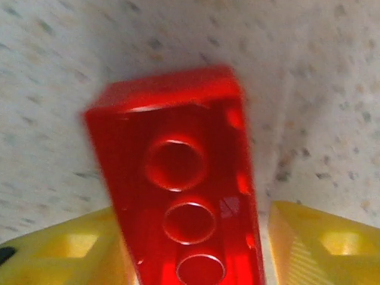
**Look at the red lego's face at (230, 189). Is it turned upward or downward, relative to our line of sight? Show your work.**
Normal (right, down, forward): x=0.00, y=0.45, z=-0.89
Result: down

